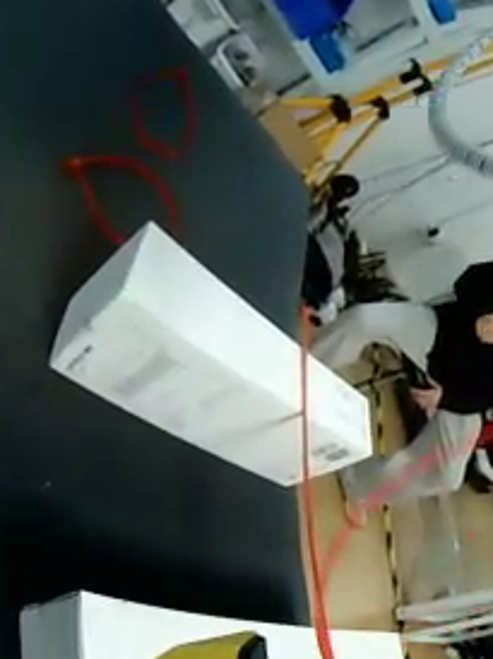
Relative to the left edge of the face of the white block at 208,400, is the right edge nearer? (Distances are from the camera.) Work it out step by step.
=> Normal (right, down, forward): [-0.09, 0.77, -0.63]
Result: Yes
